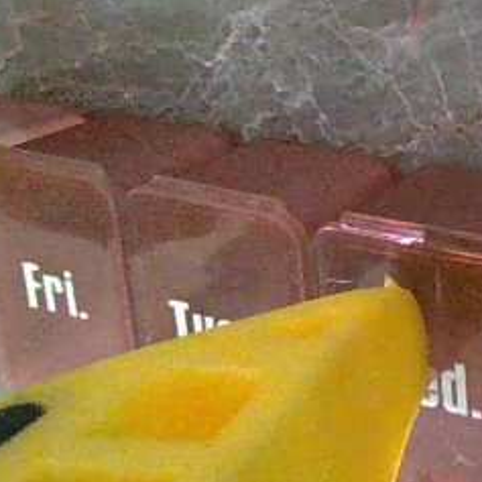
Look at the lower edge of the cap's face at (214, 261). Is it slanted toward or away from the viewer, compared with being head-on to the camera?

Away

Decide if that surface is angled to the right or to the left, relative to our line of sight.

Left

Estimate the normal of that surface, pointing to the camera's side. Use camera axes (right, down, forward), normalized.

(-0.66, 0.38, -0.65)

